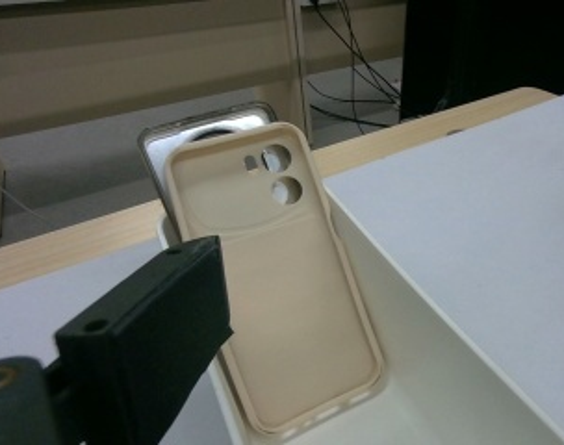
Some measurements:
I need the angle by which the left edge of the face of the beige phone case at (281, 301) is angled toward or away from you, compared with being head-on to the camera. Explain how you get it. Normal (right, down, forward): x=0.06, y=-0.19, z=-0.98
Result: toward me by 3°
